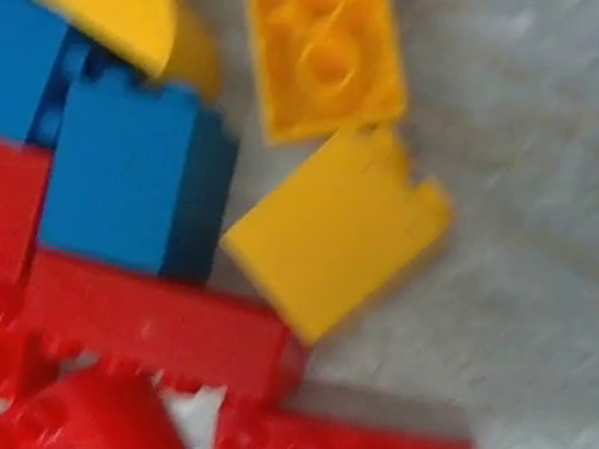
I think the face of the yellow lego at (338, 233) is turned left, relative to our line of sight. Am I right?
yep

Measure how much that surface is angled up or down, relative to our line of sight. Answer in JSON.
{"direction": "up", "degrees": 7}

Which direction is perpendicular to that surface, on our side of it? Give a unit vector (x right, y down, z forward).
[-0.22, -0.13, -0.97]

